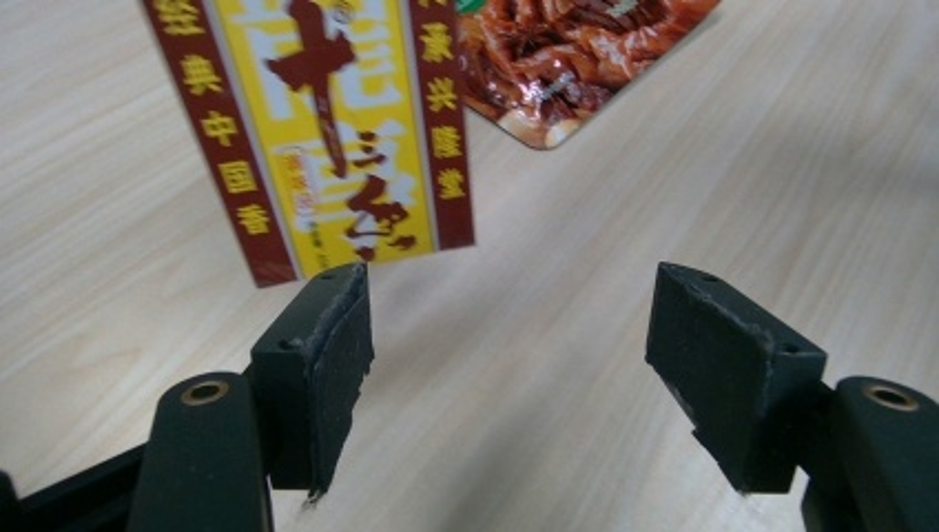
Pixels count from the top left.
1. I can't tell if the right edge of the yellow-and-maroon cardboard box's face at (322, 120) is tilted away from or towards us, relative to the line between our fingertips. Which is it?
Away
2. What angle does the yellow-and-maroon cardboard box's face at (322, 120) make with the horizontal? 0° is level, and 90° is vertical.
61°
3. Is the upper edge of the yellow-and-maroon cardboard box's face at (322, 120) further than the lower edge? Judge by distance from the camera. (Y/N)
N
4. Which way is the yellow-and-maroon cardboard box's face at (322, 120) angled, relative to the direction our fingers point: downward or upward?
Down
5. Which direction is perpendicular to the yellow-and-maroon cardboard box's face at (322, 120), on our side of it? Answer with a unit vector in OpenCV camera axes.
x=0.21, y=0.45, z=-0.87
